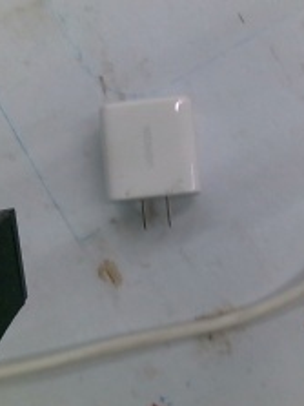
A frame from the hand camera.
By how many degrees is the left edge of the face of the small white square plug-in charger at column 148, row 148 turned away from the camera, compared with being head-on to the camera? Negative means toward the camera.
4
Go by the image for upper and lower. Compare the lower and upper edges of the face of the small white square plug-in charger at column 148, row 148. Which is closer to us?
The lower edge
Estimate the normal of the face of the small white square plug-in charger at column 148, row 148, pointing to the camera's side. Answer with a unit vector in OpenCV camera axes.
(-0.06, -0.12, -0.99)
